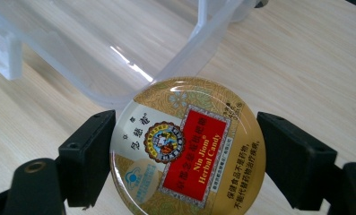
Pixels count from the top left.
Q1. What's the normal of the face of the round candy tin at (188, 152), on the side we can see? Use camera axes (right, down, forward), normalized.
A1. [0.09, -0.18, -0.98]

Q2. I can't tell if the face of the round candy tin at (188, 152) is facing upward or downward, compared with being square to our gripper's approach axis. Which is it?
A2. Upward

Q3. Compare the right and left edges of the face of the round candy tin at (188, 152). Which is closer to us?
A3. The left edge

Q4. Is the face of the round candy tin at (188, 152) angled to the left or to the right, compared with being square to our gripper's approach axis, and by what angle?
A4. To the right by 1°

